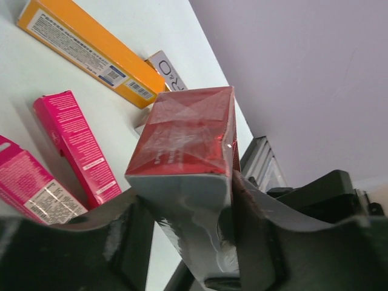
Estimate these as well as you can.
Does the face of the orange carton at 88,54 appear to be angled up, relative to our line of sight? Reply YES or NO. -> NO
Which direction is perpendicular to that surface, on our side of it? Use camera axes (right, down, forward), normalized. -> x=0.00, y=0.84, z=-0.54
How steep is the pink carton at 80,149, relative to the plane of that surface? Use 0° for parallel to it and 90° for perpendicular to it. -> 40 deg
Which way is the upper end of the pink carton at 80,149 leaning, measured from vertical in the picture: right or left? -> left
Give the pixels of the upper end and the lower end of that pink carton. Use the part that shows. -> 48,94 and 111,198
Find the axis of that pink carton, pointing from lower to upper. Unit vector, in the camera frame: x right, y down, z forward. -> x=-0.44, y=-0.88, z=-0.18
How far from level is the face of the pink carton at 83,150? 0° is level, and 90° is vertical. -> 2 deg
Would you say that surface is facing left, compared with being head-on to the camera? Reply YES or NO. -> NO
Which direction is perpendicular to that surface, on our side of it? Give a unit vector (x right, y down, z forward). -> x=0.76, y=-0.23, z=-0.61
